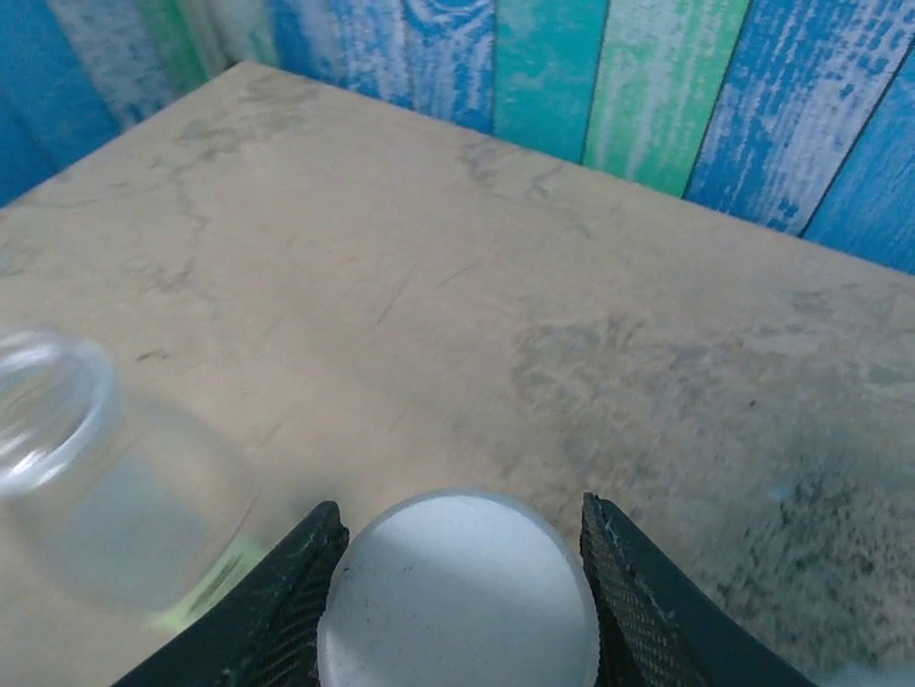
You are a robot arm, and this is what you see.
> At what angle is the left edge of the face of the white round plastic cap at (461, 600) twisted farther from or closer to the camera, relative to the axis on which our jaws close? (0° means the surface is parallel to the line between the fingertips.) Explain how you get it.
Normal (right, down, forward): [-0.09, -0.52, -0.85]
Line between the fingertips: [1.00, -0.01, -0.02]
Result: Farther by 4 degrees.
